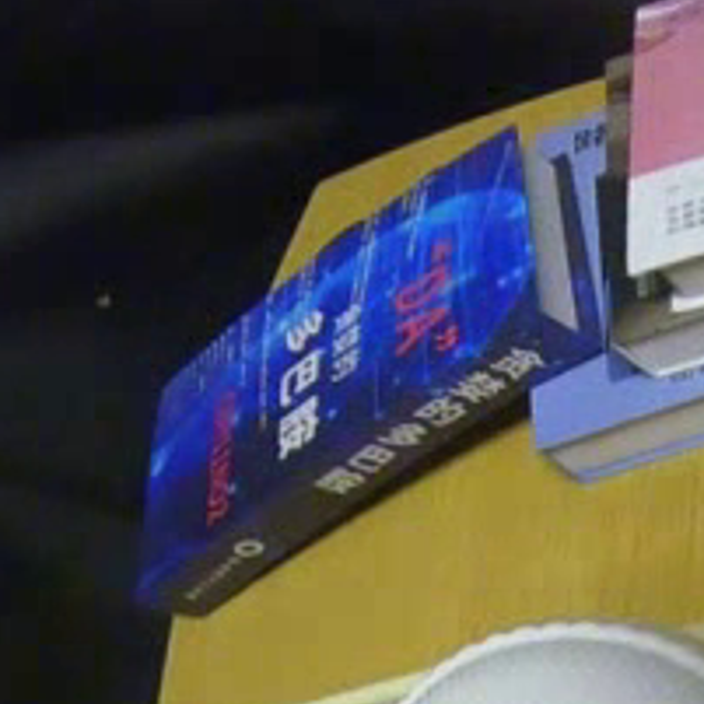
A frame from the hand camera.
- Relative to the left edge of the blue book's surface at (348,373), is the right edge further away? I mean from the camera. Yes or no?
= No.
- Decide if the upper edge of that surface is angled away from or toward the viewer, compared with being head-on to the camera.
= Away from the viewer.
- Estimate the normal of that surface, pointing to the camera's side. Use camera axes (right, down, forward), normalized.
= x=-0.74, y=-0.44, z=-0.50
